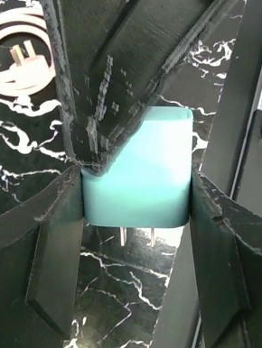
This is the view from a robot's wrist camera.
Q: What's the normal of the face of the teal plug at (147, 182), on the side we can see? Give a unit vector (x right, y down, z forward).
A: [-0.05, 0.36, -0.93]
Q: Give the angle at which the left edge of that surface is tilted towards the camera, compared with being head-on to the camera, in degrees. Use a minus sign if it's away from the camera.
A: 0
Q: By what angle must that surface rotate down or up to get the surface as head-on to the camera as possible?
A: turn it 23 degrees up
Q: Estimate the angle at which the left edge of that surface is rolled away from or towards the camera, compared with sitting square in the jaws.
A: 1 degree away from the camera
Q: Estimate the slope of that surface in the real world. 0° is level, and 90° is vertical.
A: 32 degrees
